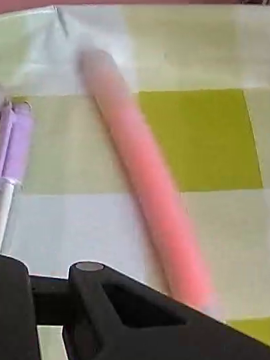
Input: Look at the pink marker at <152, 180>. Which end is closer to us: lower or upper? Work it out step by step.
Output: Ends: upper <89, 47>; lower <200, 318>
Axis, lower to upper (right, down, forward): [-0.36, -0.82, 0.45]
Result: Lower
